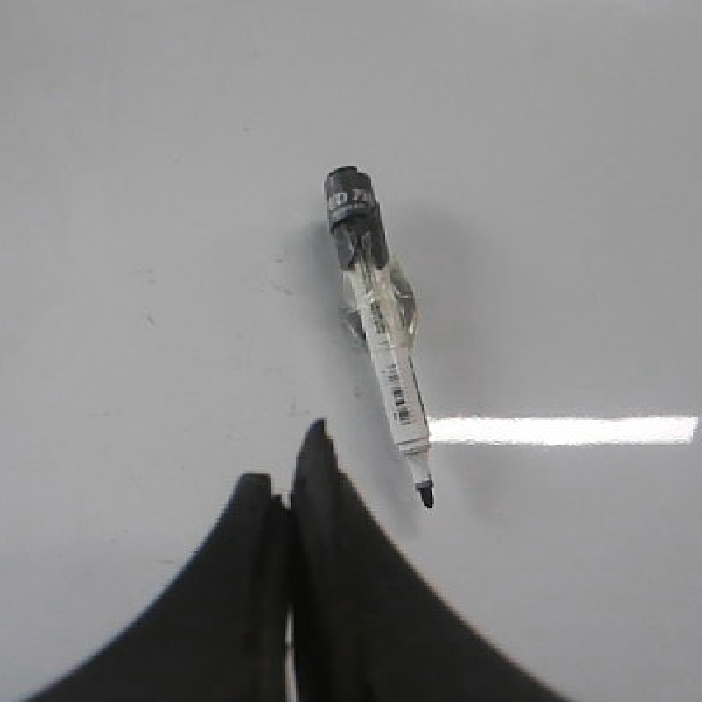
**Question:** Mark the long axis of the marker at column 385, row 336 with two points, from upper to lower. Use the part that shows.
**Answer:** column 342, row 167 and column 430, row 507

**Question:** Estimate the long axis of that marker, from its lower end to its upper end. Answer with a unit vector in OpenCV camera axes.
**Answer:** x=-0.24, y=-0.97, z=0.08

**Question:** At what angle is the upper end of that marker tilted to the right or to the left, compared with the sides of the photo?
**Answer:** 14 degrees left

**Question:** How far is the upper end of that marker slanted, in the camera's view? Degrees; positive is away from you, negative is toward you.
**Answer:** 5

